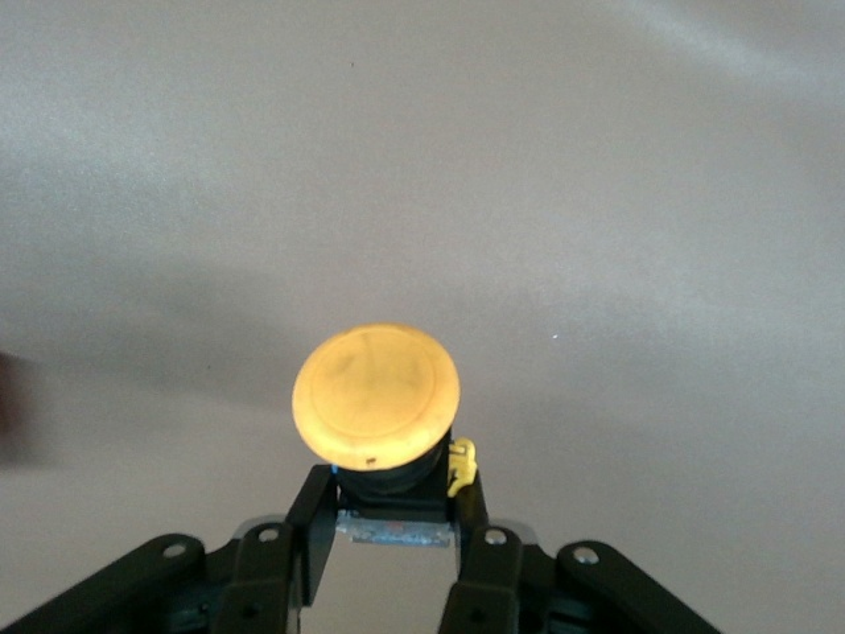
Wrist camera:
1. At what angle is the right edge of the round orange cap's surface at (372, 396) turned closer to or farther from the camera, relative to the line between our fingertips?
4 degrees farther
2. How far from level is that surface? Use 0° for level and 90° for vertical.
34 degrees
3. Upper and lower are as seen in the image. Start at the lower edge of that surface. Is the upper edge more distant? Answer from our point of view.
Yes
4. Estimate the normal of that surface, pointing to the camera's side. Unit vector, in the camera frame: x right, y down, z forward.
[0.04, -0.43, -0.90]
